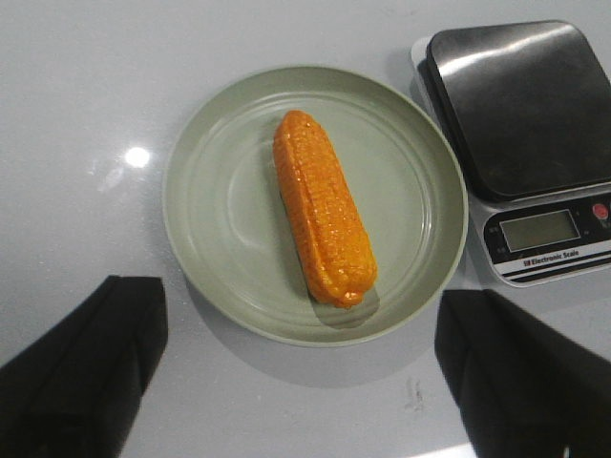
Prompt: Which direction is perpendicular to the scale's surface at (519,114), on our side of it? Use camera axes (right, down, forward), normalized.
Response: (0.14, -0.34, -0.93)

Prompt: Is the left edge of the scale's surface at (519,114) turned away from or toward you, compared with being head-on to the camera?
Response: Toward

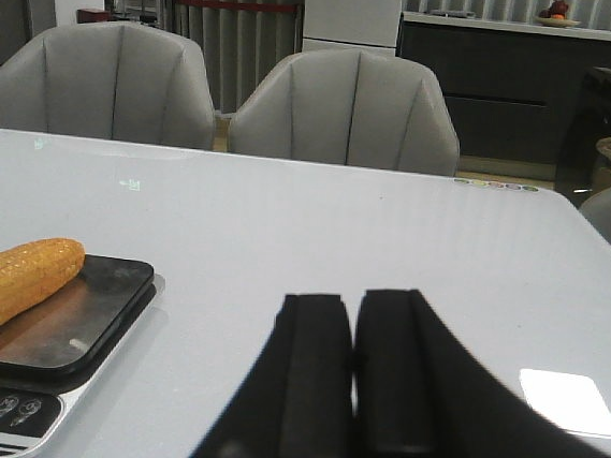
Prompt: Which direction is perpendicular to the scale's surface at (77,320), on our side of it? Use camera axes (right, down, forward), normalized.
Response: (0.07, -0.90, -0.42)

